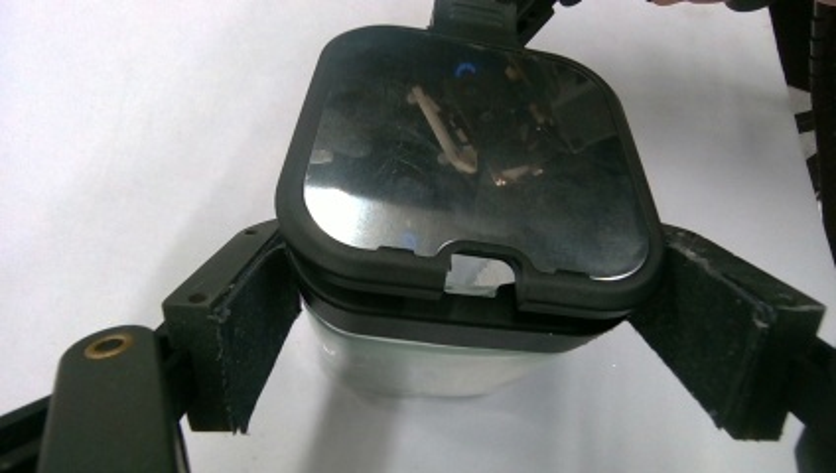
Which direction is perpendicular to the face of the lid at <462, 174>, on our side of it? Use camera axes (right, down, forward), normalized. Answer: [0.13, -0.46, -0.88]
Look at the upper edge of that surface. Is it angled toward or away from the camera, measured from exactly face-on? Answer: Away from the camera.
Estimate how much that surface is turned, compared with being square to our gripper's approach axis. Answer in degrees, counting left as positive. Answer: -10
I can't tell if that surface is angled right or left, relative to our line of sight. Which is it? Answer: Right.
